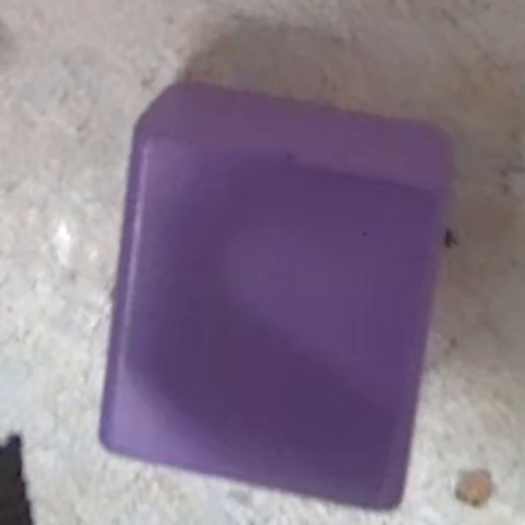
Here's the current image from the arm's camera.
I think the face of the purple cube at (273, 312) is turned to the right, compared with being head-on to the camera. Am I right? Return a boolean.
false
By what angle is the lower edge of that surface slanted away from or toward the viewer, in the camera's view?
25° away from the viewer
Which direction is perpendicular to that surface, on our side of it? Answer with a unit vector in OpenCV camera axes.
[-0.19, 0.38, -0.90]
